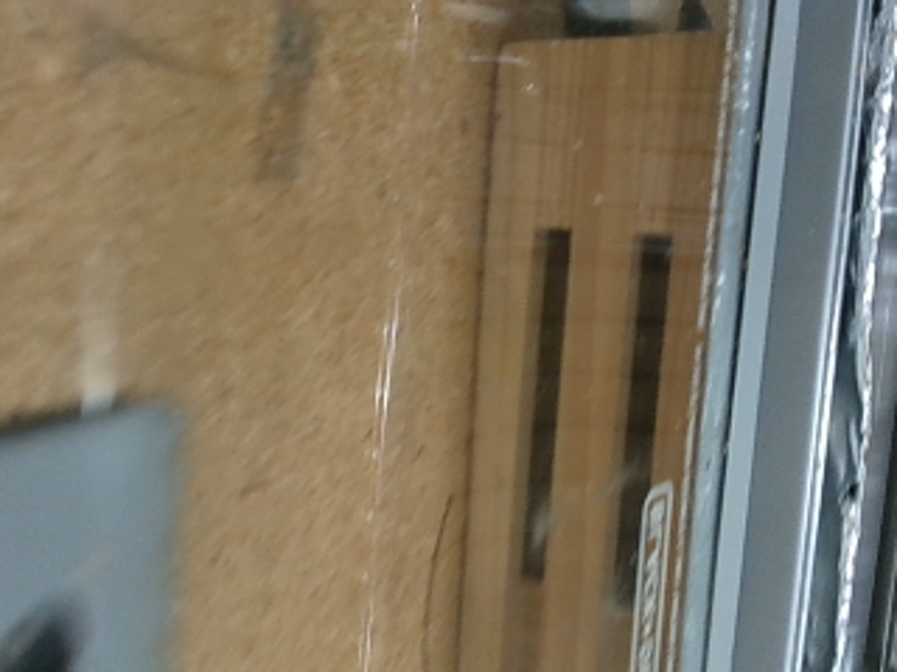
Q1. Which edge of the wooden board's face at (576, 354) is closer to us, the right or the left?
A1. Right.

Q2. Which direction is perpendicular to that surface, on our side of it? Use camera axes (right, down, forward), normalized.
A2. x=-0.49, y=0.09, z=-0.87

